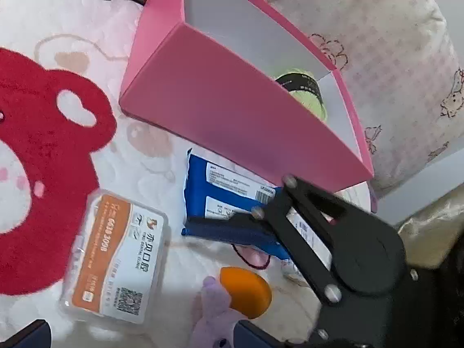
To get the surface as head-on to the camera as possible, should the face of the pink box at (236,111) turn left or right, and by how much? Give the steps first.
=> Normal (right, down, forward): [-0.01, 0.85, -0.52]
Result: turn it left by 2°
